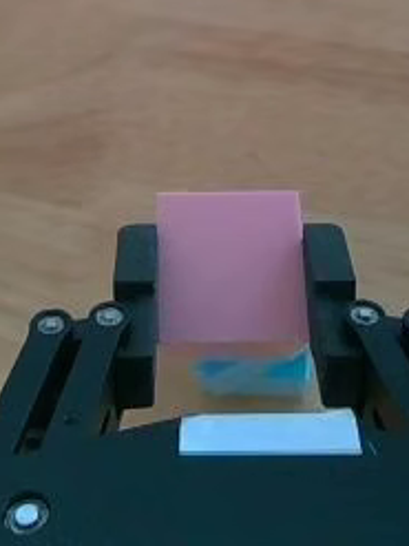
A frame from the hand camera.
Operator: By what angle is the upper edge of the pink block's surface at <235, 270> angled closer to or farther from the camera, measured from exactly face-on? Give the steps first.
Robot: Normal (right, down, forward): (0.00, -0.34, -0.94)
Result: 20 deg farther from the camera
